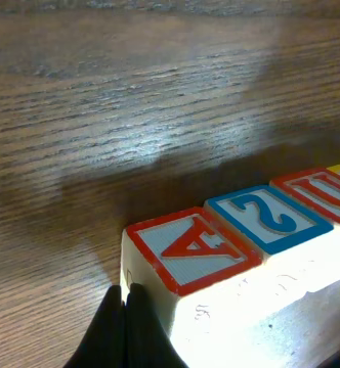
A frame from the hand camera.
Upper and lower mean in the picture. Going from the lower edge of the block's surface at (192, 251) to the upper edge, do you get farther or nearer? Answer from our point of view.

Farther.

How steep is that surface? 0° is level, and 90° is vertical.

90 degrees.

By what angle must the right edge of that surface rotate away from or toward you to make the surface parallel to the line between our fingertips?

0 degrees.

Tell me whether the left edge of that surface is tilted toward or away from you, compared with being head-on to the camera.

Toward.

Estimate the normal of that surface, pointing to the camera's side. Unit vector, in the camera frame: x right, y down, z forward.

[0.08, -0.85, -0.52]

